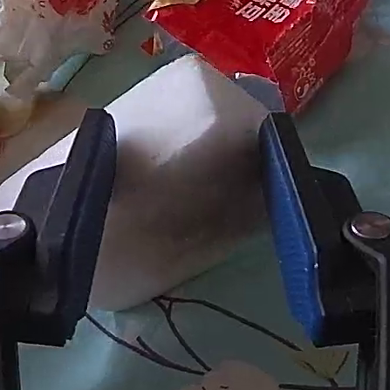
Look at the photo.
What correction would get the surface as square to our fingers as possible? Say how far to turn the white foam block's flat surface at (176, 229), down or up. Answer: turn it up by 10°
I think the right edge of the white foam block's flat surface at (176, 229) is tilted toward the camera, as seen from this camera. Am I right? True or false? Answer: false
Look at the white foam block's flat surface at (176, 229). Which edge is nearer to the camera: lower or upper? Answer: the upper edge
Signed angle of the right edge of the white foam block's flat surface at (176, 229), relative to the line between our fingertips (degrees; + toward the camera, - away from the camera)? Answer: -8
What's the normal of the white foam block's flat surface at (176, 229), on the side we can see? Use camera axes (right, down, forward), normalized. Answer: x=0.16, y=0.73, z=-0.67
